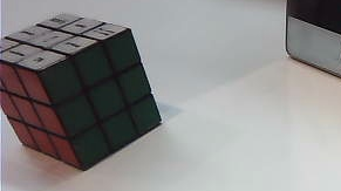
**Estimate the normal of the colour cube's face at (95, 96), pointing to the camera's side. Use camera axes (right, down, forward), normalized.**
x=0.64, y=0.18, z=-0.74

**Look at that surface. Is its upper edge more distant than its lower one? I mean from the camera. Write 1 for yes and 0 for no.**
0

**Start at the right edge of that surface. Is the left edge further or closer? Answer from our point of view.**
closer

